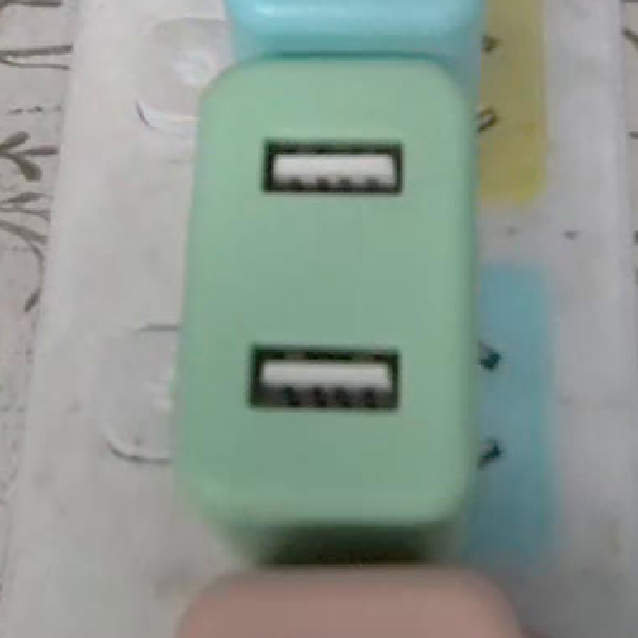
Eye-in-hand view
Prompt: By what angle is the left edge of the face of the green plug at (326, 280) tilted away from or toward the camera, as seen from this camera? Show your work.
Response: Normal (right, down, forward): x=-0.04, y=-0.36, z=-0.93
Result: away from the camera by 2°

